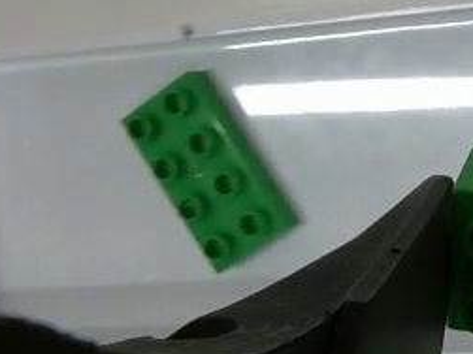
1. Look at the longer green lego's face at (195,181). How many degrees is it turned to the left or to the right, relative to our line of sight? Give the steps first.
Normal (right, down, forward): (-0.48, 0.19, -0.86)
Result: 32 deg left
